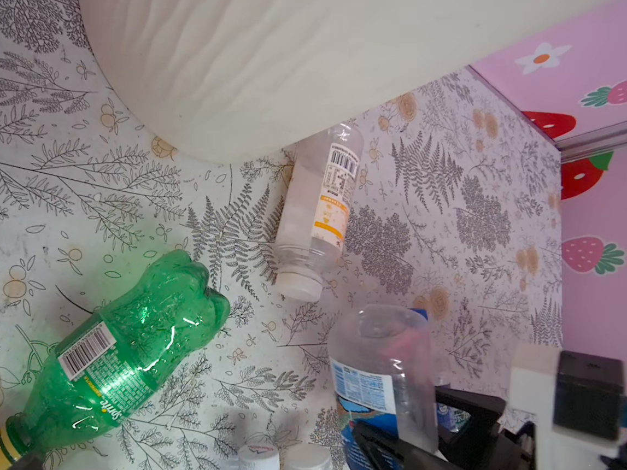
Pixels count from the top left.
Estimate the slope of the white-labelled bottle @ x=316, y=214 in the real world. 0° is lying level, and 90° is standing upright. 6 degrees.
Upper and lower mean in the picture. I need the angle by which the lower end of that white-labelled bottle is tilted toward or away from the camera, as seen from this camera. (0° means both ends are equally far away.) Toward the camera by 19 degrees.
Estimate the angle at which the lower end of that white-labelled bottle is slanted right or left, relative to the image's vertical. Left by 15 degrees.
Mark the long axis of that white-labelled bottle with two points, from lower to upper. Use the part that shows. x=294, y=299 and x=340, y=122
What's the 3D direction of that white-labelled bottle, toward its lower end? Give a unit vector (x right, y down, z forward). (-0.25, 0.93, -0.26)
